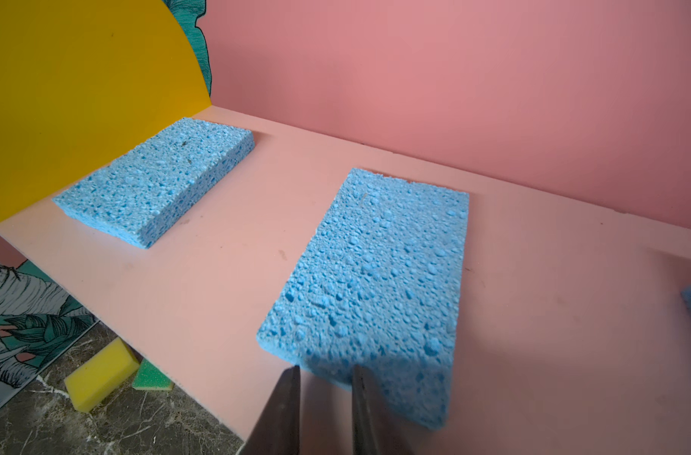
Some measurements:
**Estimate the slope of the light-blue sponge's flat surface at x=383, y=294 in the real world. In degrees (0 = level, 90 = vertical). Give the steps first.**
Normal (right, down, forward): (0.03, -0.70, -0.72)
Up: (0.03, -0.69, -0.72)
Result: 1°

